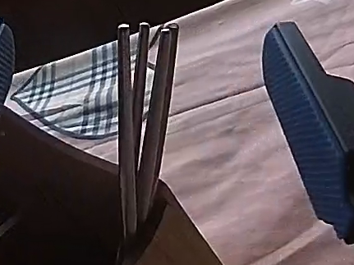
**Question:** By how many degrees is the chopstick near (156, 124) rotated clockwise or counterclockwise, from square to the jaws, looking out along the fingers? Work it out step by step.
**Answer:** Ends: upper (170, 23); lower (140, 223)
Axis, lower to upper (right, down, forward): (0.13, -0.78, -0.61)
Fingers: (-0.08, -0.66, 0.75)
Result: Clockwise by 5 degrees

